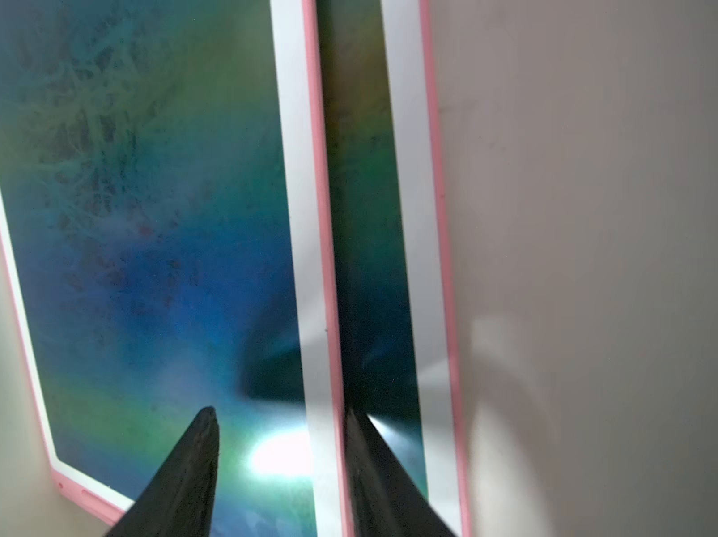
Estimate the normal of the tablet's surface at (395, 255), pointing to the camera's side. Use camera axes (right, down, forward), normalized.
(-0.18, 0.19, -0.97)
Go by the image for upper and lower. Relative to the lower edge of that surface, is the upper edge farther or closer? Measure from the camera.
Closer
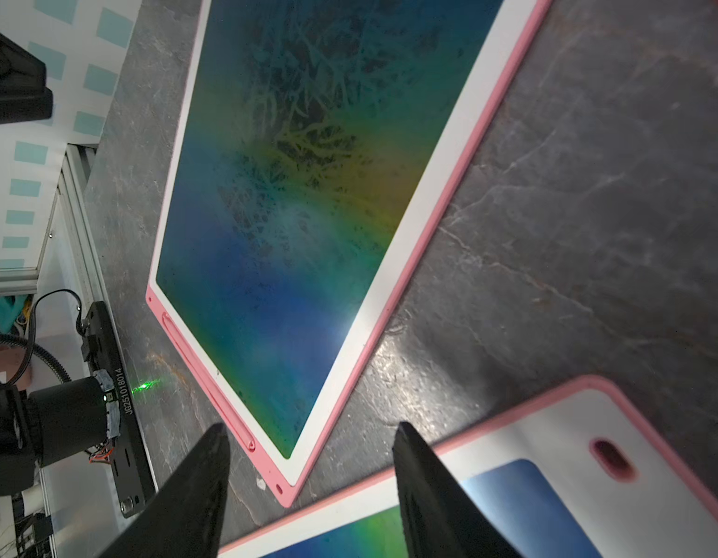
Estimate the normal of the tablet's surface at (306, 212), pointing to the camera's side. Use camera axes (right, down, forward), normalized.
(-0.52, 0.06, -0.85)
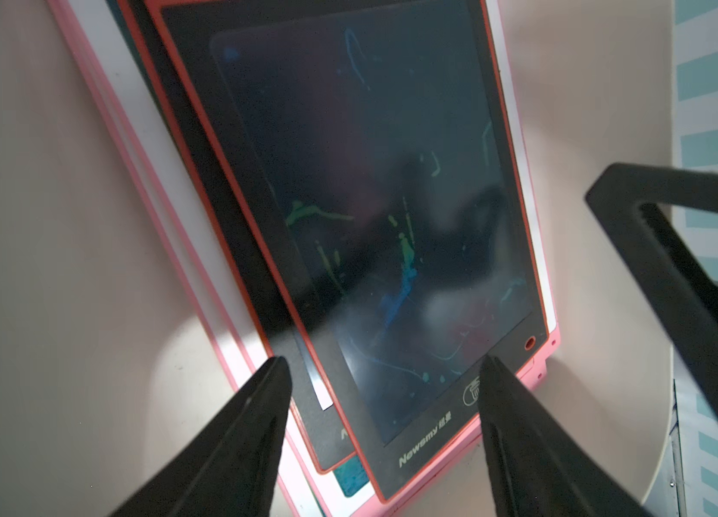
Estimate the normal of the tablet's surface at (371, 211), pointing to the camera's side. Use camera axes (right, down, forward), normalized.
(0.41, 0.06, -0.91)
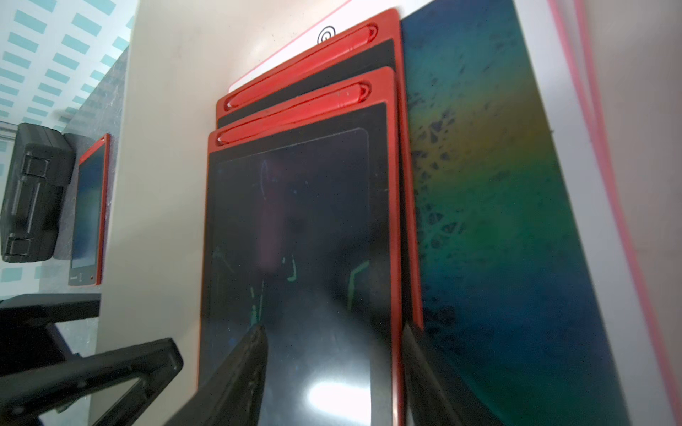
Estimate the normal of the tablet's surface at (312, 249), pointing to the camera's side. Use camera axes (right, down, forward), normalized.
(-0.51, -0.10, -0.85)
